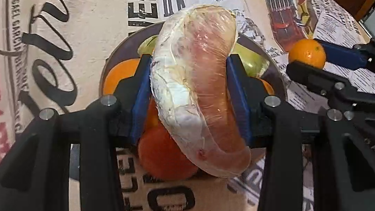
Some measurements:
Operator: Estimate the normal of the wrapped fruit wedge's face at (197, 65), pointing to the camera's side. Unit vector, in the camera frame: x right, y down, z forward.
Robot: [0.34, -0.19, -0.92]
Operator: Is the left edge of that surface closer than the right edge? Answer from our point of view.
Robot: Yes.
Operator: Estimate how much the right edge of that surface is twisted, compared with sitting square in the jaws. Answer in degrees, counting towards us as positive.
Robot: -20
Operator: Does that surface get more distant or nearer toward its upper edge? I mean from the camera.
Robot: More distant.
